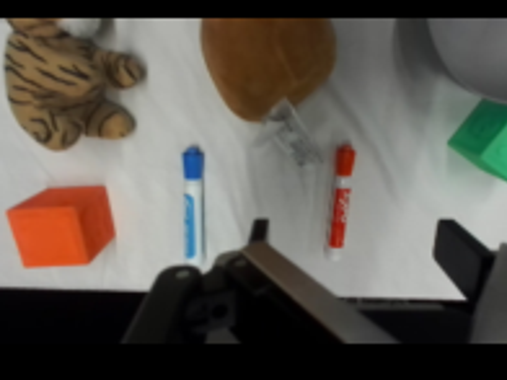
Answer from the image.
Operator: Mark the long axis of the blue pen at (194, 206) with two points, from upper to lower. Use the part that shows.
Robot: (193, 148) and (194, 265)
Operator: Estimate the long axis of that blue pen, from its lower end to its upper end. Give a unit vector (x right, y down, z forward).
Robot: [0.06, -0.94, -0.34]
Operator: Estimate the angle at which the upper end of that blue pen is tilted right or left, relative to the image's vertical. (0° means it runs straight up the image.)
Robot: 0 degrees
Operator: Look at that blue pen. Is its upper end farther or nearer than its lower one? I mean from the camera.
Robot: Nearer
